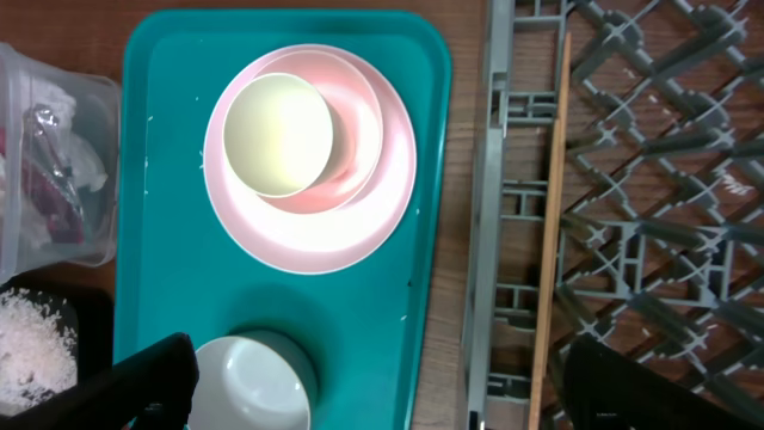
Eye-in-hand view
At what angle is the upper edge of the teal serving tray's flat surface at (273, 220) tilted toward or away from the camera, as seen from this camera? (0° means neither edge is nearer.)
Toward the camera by 6°
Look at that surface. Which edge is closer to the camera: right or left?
The right edge
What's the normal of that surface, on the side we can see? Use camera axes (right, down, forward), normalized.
[-0.22, 0.07, -0.97]
